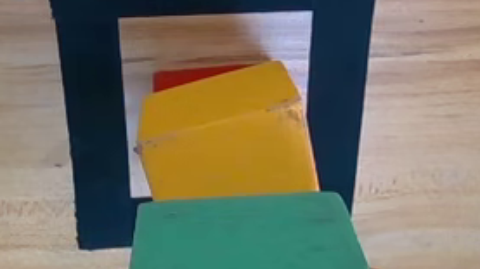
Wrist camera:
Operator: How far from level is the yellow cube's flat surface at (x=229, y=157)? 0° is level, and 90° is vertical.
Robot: 4 degrees.
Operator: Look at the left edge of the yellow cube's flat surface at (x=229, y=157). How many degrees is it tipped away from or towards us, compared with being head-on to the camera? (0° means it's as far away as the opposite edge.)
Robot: Towards by 3 degrees.
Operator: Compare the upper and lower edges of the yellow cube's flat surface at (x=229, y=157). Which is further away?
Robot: Lower.
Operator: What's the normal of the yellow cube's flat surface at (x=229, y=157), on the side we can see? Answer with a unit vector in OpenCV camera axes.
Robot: (0.07, 0.27, -0.96)
